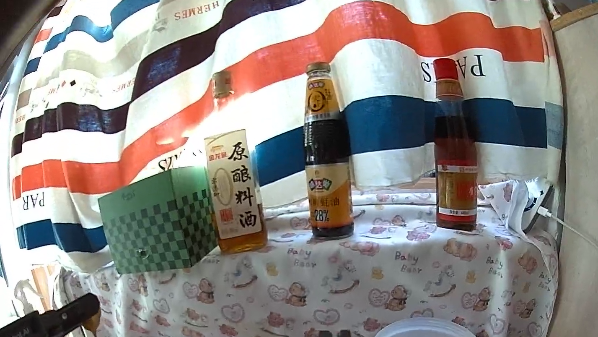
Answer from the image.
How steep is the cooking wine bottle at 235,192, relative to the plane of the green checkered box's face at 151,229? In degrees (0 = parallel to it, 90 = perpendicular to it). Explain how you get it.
Ends: lower 247,252; upper 226,132
Axis, upper to lower (right, down, forward): x=0.13, y=0.99, z=0.02
Other normal: x=-0.16, y=0.06, z=-0.98
Result: 1°.

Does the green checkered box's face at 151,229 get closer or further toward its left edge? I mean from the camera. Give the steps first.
Normal (right, down, forward): x=-0.16, y=0.06, z=-0.98
Result: Further.

